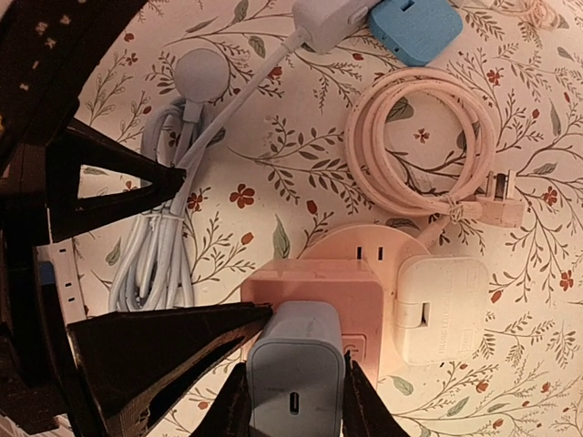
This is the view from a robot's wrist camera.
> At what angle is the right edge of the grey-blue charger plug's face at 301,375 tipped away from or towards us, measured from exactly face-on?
4 degrees towards.
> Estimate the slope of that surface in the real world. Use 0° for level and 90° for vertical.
1 degree.
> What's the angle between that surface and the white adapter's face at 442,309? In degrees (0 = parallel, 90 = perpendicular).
2 degrees.
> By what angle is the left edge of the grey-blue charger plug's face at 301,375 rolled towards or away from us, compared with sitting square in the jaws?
5 degrees away.
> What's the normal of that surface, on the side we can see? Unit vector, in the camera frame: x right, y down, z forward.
[-0.09, 0.00, -1.00]
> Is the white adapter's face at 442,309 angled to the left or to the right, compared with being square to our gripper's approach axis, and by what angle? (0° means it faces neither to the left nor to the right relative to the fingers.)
7 degrees left.
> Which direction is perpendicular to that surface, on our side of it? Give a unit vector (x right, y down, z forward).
[-0.12, 0.01, -0.99]
